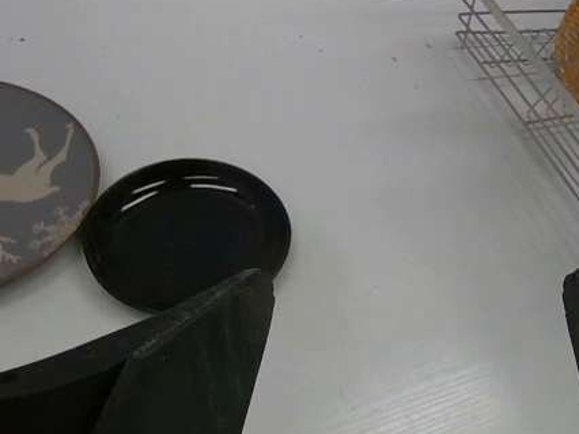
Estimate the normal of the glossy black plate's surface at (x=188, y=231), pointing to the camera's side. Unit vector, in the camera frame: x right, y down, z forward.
x=0.08, y=-0.56, z=-0.83
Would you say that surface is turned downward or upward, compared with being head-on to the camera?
up
